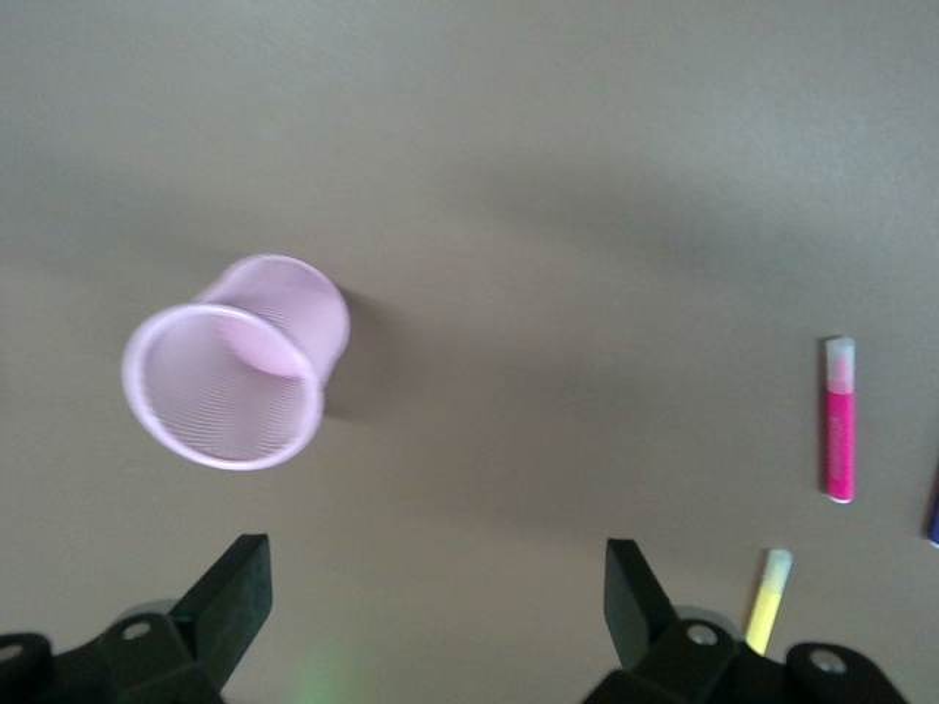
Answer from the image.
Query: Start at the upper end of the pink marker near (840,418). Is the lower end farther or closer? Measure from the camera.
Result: farther
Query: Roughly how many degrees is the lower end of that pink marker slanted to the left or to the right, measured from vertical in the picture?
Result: 0°
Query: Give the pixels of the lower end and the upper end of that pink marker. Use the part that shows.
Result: (840,501) and (840,338)
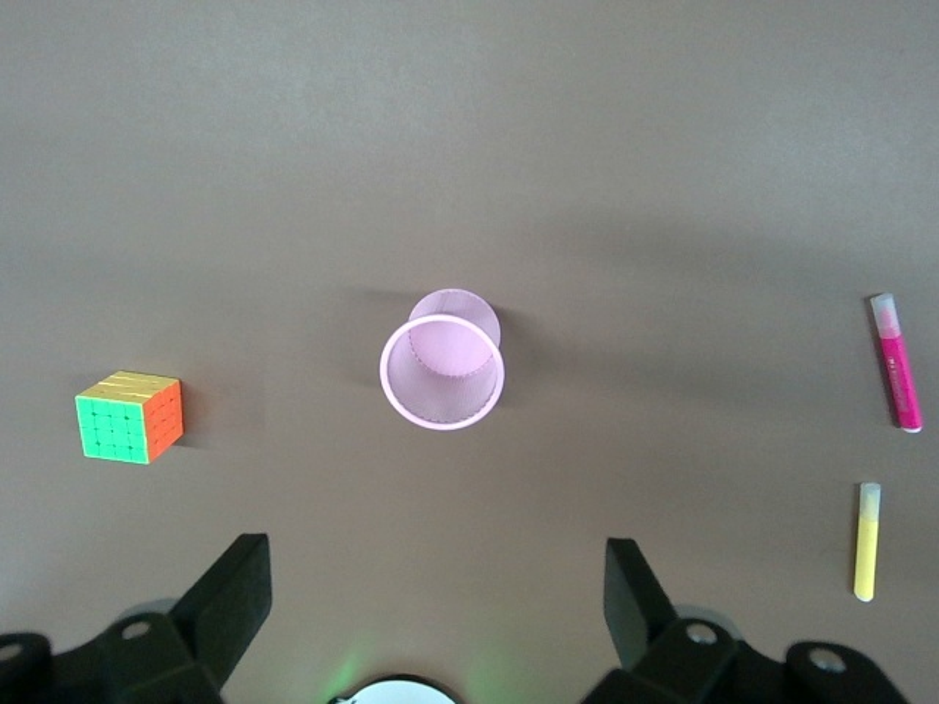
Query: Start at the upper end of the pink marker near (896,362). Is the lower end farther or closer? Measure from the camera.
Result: farther
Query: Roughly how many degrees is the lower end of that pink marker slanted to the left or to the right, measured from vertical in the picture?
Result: to the right by 14°
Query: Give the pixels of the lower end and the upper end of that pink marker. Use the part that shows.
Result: (913,432) and (880,294)
